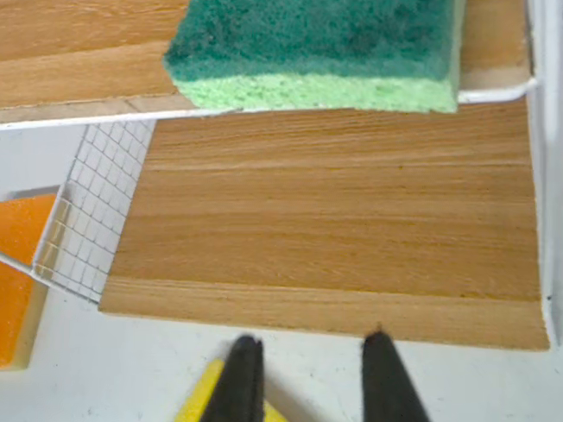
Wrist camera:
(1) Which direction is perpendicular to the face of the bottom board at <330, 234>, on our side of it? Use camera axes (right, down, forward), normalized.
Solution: [-0.37, -0.37, -0.85]
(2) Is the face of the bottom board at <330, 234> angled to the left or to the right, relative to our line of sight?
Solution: Left
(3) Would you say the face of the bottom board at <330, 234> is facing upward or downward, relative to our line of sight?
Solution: Up
